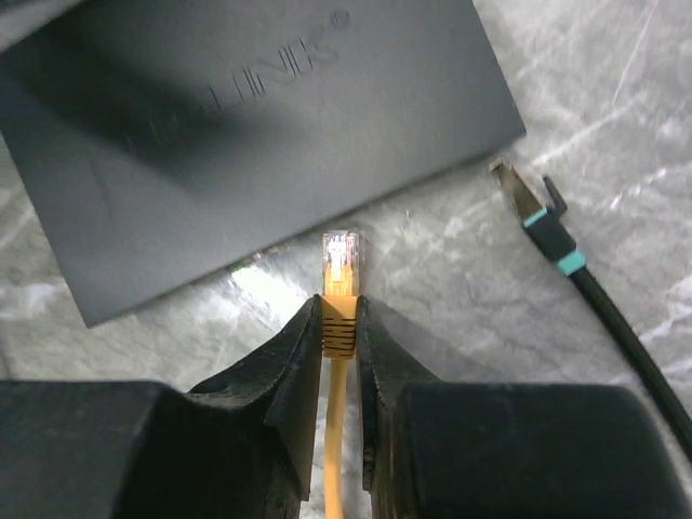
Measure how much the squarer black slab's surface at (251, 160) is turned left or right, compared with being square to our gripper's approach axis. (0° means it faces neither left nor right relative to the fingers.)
8 deg left

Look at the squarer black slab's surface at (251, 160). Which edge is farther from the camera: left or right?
Left

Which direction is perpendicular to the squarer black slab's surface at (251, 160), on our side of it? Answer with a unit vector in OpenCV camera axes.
x=-0.14, y=0.17, z=-0.98

